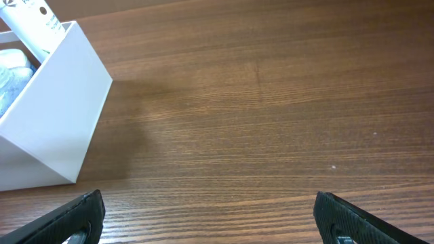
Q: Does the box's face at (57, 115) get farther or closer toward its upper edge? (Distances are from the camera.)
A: Farther
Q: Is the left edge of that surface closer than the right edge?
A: Yes
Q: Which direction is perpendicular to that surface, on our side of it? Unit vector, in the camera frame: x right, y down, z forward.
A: x=0.99, y=-0.12, z=-0.05
